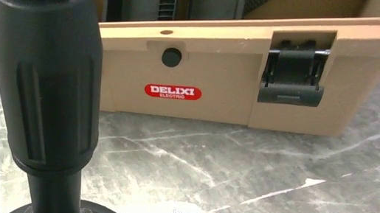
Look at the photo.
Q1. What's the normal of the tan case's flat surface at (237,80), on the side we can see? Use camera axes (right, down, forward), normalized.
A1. x=-0.23, y=0.78, z=-0.59

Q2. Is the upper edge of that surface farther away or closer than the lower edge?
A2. closer

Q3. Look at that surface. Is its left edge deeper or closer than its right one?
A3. deeper

